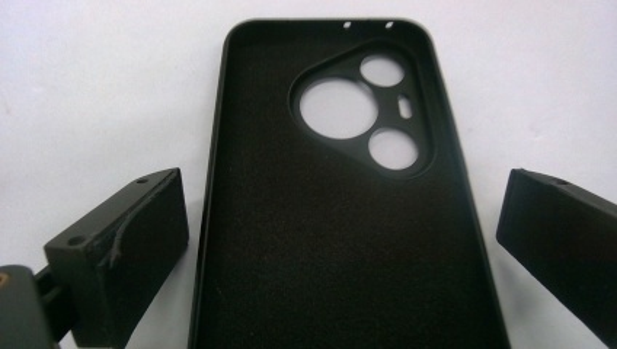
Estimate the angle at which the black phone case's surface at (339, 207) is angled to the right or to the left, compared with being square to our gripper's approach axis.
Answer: 2° right.
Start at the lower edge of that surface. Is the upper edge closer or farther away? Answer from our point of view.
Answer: Farther away.
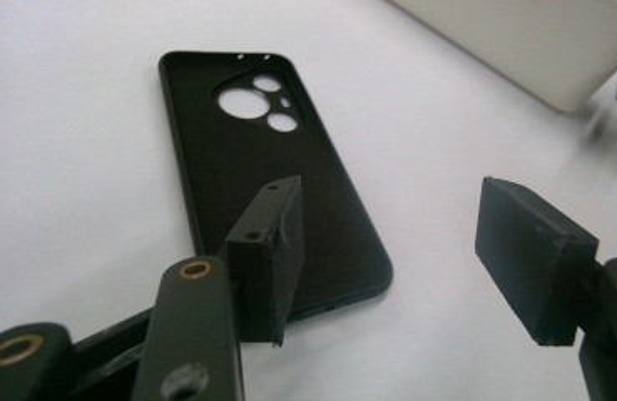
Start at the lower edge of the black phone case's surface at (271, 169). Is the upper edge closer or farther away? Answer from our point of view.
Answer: Farther away.
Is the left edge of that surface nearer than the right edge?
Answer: Yes.
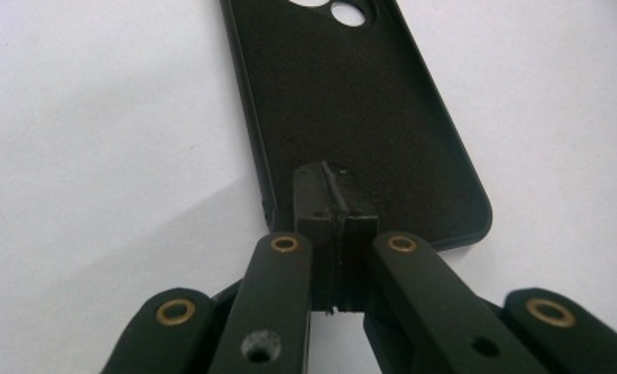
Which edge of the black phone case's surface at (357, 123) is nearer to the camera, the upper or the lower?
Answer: Lower.
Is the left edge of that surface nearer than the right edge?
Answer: Yes.
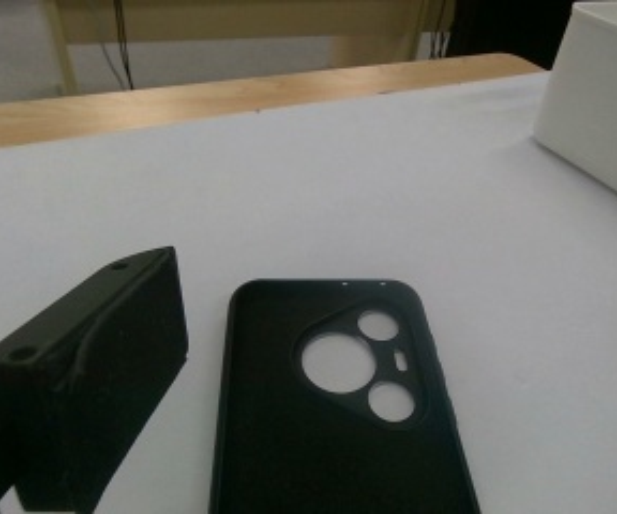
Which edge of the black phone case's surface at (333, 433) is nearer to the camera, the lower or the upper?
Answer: Lower.
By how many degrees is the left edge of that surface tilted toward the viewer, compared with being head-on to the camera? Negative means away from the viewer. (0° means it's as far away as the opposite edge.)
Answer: 6
